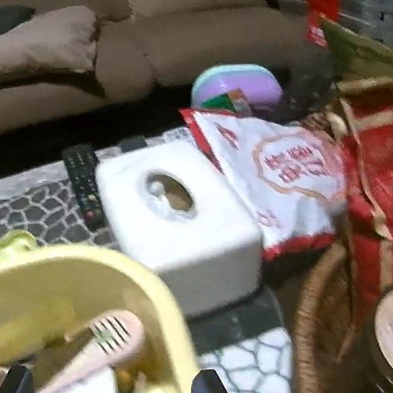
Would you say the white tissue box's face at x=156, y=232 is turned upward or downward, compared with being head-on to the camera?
Up

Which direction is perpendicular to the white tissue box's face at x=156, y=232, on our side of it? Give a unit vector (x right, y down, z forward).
[-0.01, -0.76, -0.65]

